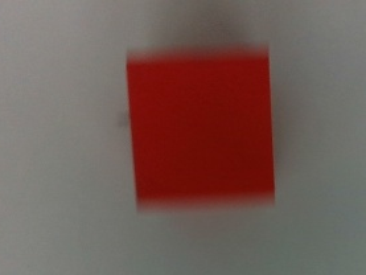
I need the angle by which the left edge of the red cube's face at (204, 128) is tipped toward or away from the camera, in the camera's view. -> away from the camera by 1°
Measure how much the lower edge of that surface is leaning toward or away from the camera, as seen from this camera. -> toward the camera by 3°
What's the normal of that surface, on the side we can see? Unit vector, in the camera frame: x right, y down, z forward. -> [-0.05, -0.03, -1.00]
